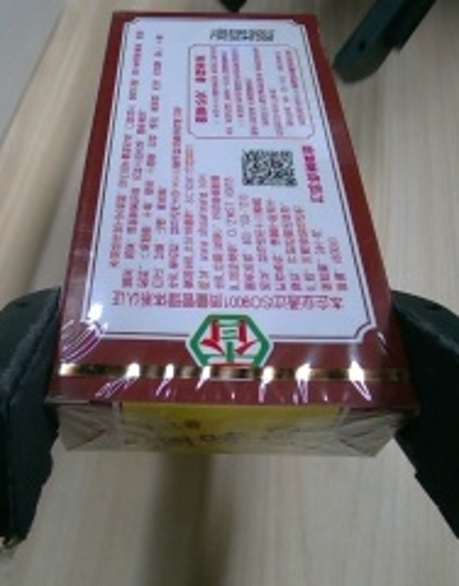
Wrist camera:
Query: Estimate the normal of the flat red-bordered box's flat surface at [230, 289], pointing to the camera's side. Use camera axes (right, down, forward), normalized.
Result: x=0.09, y=-0.51, z=-0.86
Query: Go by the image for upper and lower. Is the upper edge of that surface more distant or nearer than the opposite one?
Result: More distant.
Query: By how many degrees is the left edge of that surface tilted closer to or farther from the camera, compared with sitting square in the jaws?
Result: 0 degrees.
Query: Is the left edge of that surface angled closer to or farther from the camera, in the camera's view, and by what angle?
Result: Closer by 6 degrees.
